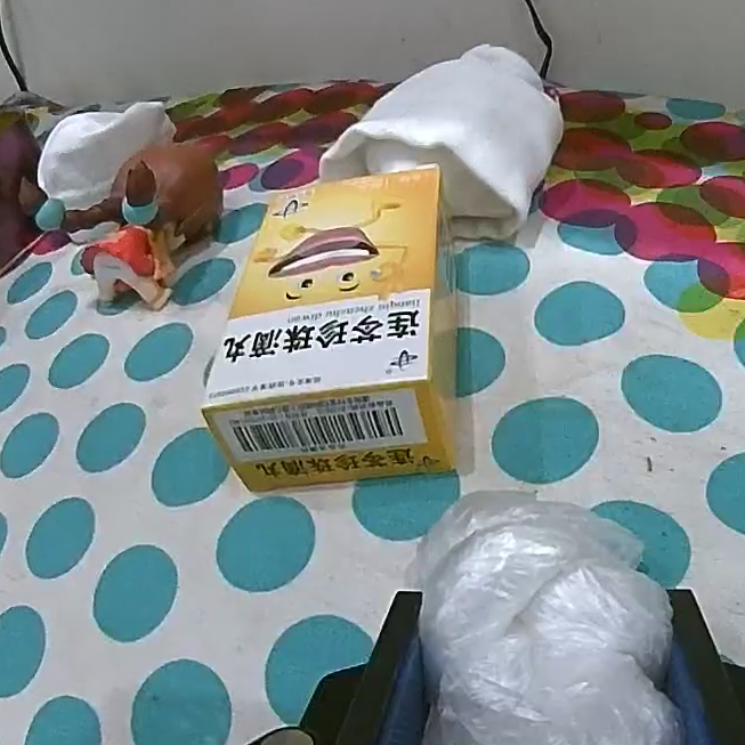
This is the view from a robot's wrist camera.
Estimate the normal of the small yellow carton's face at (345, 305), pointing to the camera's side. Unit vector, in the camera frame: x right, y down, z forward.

(-0.24, -0.69, -0.68)

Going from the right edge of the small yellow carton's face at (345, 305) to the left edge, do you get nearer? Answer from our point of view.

nope

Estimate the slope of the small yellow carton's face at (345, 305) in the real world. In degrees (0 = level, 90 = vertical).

1 degree

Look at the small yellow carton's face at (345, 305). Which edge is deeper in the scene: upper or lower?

upper

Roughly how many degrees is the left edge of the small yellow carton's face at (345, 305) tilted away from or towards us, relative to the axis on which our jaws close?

4 degrees away

